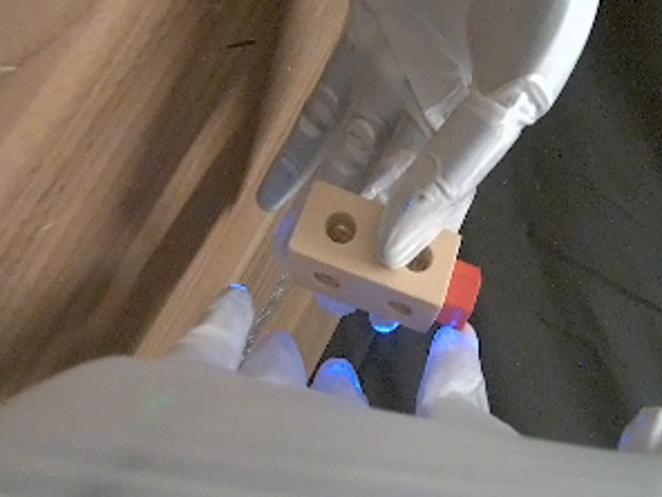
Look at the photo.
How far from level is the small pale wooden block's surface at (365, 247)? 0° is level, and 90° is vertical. 86°.
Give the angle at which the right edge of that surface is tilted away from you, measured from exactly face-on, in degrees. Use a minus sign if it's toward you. 4
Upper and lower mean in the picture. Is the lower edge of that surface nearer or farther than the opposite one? Nearer.
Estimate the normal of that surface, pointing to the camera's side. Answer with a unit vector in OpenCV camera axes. [-0.01, -0.41, -0.91]
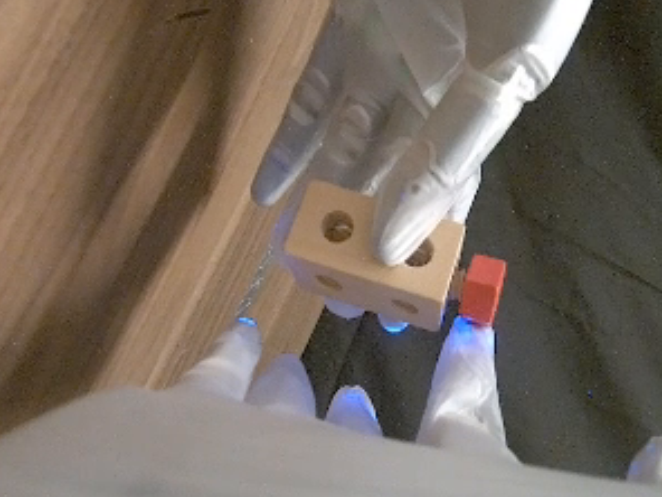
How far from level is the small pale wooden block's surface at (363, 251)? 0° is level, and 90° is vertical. 86°.
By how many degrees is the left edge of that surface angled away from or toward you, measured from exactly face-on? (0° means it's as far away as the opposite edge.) 5° away.
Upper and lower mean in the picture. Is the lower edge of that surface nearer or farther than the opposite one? Nearer.
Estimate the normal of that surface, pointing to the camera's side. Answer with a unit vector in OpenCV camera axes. [-0.15, -0.38, -0.91]
